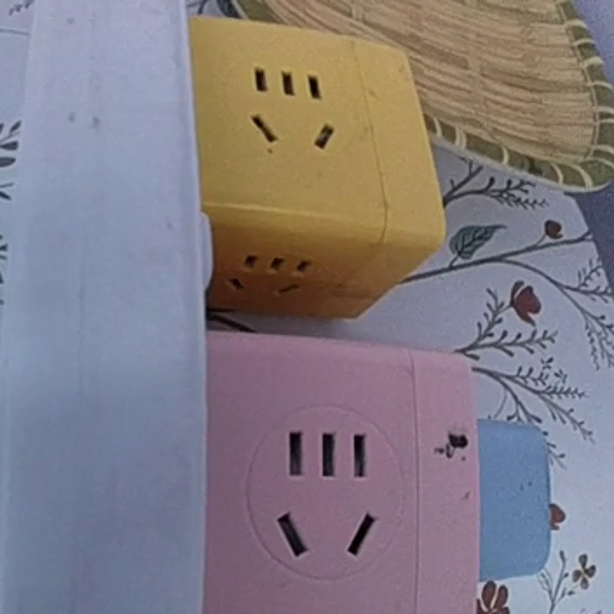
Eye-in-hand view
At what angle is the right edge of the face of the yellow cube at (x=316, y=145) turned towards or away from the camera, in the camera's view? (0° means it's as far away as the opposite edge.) 22 degrees away.
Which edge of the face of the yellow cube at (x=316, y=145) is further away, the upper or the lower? Upper.
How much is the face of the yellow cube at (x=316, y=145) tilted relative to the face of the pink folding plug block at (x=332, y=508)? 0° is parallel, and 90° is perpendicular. 3 degrees.
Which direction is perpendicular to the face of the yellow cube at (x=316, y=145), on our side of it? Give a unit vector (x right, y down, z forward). [0.32, -0.31, -0.90]
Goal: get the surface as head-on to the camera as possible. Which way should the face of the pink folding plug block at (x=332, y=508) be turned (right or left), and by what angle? Turn it 23 degrees left.
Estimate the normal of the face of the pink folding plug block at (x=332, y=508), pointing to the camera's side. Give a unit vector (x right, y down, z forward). [0.34, -0.34, -0.88]
